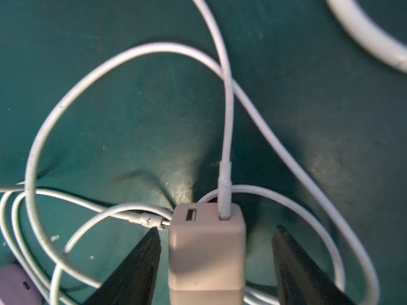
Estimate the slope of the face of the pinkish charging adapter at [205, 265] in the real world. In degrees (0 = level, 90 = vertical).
14°
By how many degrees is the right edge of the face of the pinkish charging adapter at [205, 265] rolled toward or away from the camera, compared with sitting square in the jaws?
0°
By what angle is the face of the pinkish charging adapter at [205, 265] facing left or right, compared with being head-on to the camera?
3° left
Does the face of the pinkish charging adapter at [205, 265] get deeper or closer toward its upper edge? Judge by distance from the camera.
Closer
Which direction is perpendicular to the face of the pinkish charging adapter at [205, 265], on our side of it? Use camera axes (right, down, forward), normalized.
[-0.05, 0.17, -0.98]
